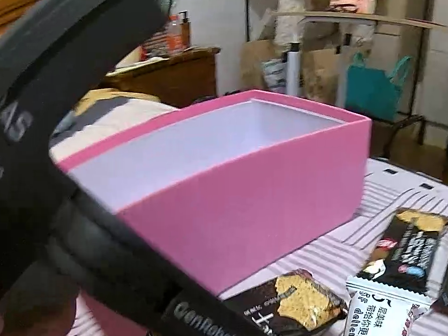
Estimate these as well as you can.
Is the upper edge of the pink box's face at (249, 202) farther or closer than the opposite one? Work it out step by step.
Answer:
Normal (right, down, forward): [0.49, 0.28, -0.82]
Result: Closer
